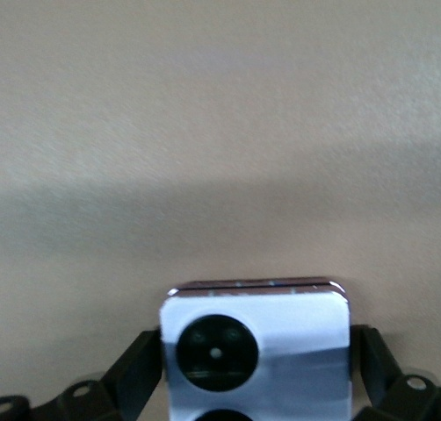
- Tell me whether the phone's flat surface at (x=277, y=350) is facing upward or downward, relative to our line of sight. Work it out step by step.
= Normal (right, down, forward): (-0.14, 0.09, -0.99)
Result: Downward.
